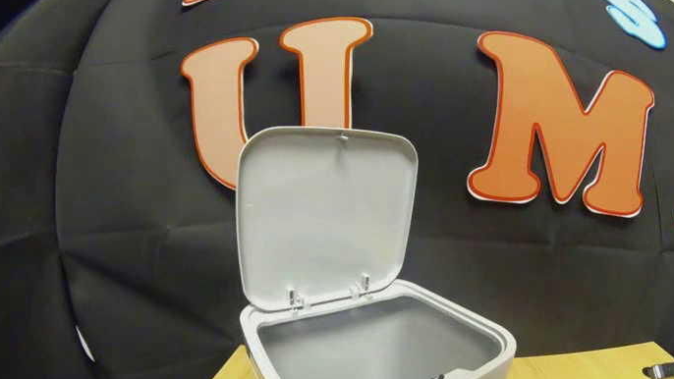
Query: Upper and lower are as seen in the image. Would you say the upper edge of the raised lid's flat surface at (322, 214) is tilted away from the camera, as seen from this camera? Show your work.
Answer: Normal (right, down, forward): [0.48, 0.14, -0.87]
Result: No
